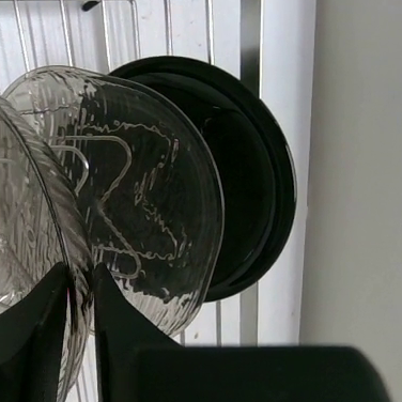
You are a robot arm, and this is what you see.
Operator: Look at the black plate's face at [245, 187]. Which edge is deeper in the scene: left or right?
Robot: left
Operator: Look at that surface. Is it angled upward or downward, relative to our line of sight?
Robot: down
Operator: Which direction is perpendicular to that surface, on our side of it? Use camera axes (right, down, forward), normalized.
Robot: [-0.29, 0.26, -0.92]
